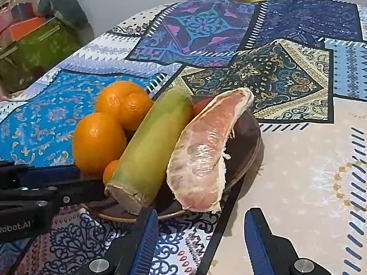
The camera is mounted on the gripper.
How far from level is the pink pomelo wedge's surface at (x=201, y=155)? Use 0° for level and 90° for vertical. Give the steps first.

Normal (right, down, forward): x=-0.37, y=-0.54, z=-0.76
Up: x=-0.22, y=-0.71, z=-0.66
Result: 14 degrees

